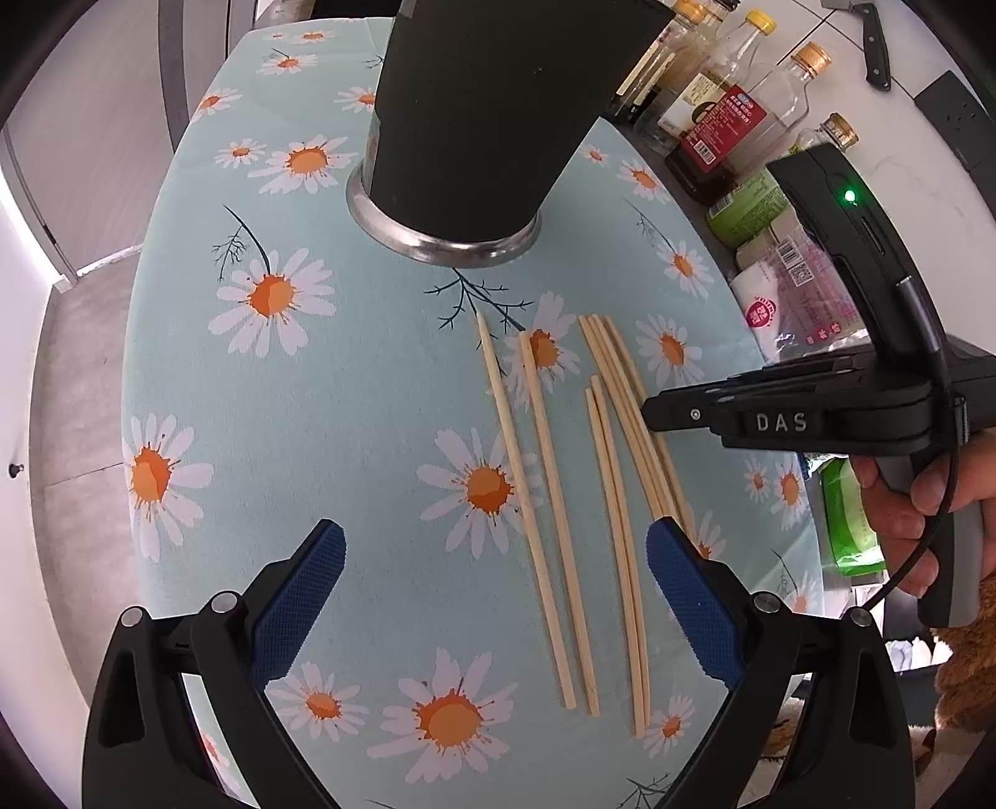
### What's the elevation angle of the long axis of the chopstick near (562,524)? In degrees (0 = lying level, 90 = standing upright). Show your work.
Ends: upper (522,331); lower (594,716)
Axis, lower to upper (right, down, forward): [-0.18, -0.95, 0.27]
Up: [0.34, -0.32, -0.88]
Result: 1 deg

